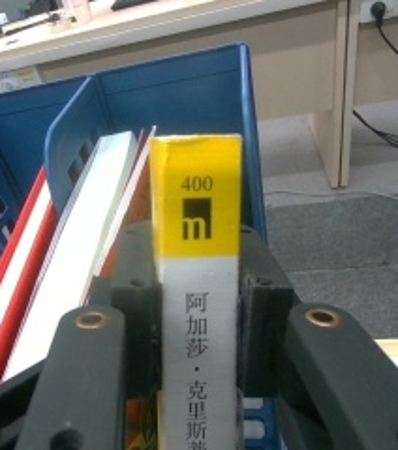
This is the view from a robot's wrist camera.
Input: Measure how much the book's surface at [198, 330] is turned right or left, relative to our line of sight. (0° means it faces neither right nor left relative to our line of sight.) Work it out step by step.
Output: Normal (right, down, forward): (0.13, 0.18, -0.98)
Result: 7 degrees right
